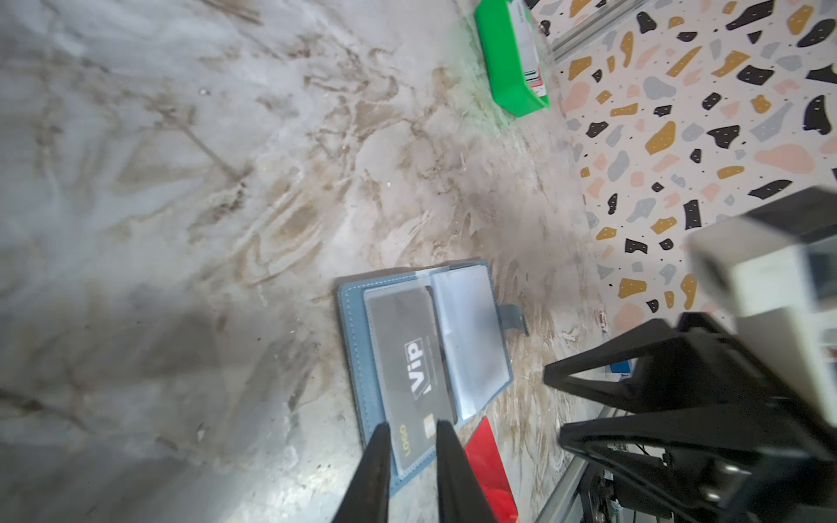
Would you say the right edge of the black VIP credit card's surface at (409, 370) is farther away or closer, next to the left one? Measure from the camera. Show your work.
Normal (right, down, forward): [0.73, -0.19, -0.66]
Result: farther away

